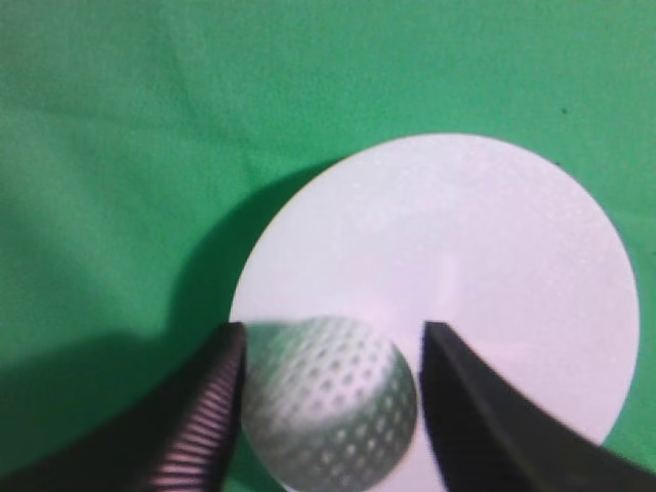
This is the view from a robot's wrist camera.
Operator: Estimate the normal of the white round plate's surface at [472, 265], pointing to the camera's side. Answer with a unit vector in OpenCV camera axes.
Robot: (0.02, 0.14, -0.99)
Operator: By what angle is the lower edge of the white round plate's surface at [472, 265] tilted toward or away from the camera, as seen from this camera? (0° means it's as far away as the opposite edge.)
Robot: 11 degrees away.
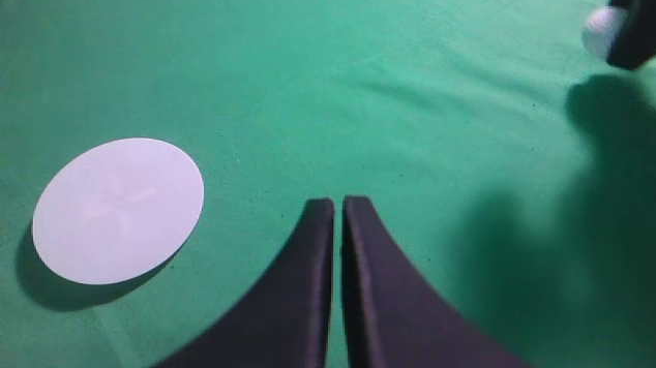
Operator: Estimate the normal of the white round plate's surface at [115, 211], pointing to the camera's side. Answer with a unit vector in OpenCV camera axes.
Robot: (-0.03, -0.51, -0.86)
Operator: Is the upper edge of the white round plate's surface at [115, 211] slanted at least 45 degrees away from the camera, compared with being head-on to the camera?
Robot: No.
